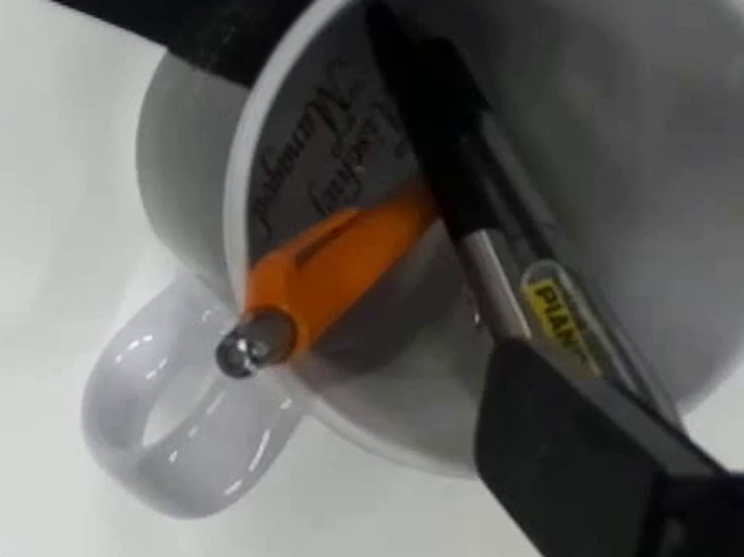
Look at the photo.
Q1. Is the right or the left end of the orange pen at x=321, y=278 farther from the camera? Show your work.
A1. Ends: left x=219, y=366; right x=429, y=186
Axis, right to left (right, down, forward): (-0.32, 0.32, -0.89)
Result: right

